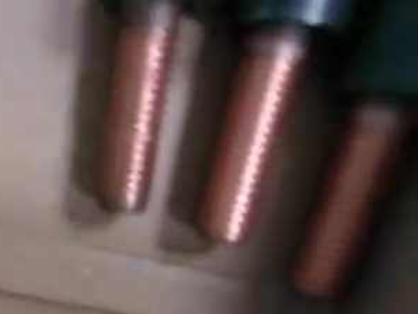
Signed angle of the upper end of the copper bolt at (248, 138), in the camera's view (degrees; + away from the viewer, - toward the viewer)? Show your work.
Ends: upper (279, 24); lower (220, 241)
Axis, lower to upper (right, down, forward): (0.20, -0.98, 0.05)
Result: 5

